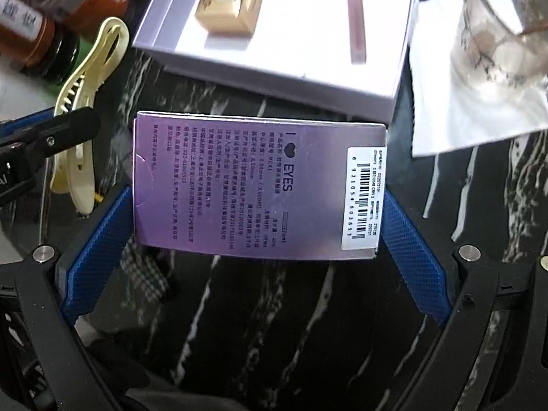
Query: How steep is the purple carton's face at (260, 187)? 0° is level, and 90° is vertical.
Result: 22°
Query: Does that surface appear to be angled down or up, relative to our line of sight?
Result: down
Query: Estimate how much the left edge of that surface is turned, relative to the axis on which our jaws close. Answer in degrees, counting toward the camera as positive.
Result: -2
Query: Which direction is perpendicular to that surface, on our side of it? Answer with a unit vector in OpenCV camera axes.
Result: (0.03, 0.24, -0.97)
